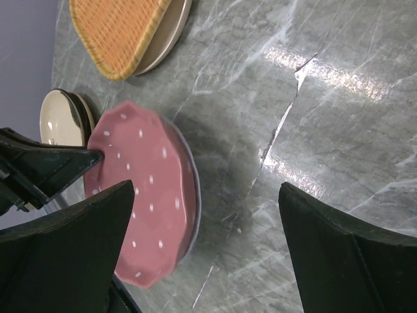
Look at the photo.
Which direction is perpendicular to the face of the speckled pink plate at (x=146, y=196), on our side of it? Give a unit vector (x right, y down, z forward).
[-0.66, 0.10, -0.74]
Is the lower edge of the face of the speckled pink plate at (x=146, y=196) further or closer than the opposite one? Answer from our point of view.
further
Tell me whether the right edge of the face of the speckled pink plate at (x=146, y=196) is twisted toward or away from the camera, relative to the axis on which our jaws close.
toward
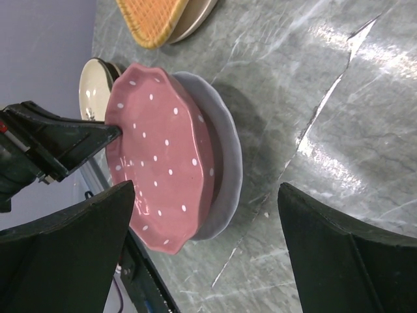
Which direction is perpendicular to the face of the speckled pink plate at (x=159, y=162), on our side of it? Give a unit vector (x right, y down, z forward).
[-0.75, 0.16, -0.64]
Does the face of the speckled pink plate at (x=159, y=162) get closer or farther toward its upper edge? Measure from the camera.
closer
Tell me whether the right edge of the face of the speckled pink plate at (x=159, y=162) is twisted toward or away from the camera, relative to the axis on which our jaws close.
toward
